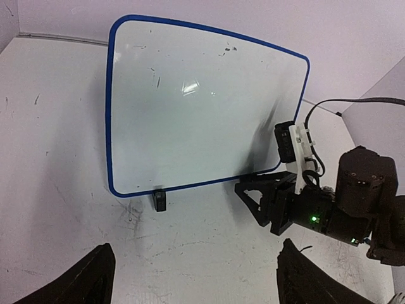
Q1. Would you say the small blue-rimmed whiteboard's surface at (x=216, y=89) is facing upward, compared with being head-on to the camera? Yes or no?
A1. no

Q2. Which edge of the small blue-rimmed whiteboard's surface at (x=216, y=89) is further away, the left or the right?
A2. the right edge

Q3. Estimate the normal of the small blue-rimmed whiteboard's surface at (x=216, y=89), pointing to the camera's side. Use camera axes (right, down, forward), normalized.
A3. x=0.47, y=0.52, z=-0.72

